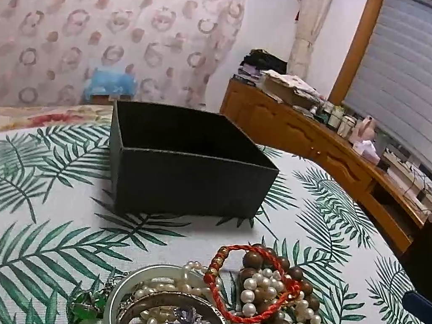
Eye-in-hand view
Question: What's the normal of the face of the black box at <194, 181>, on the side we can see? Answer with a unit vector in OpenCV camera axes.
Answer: x=0.33, y=0.51, z=-0.79

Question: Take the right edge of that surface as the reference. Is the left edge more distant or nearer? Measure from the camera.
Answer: nearer

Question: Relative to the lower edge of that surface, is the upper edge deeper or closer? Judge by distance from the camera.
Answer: closer

